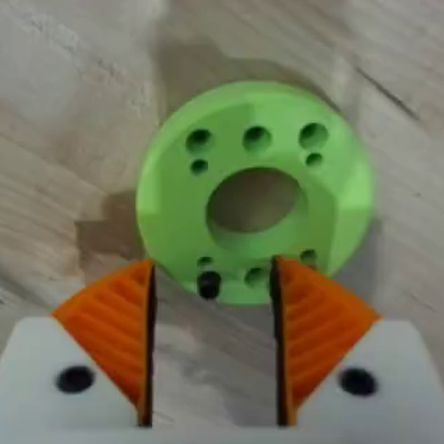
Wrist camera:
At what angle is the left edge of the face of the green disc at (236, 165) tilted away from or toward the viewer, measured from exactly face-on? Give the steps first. Normal (right, down, forward): x=0.07, y=0.48, z=-0.87
Result: Toward by 6°
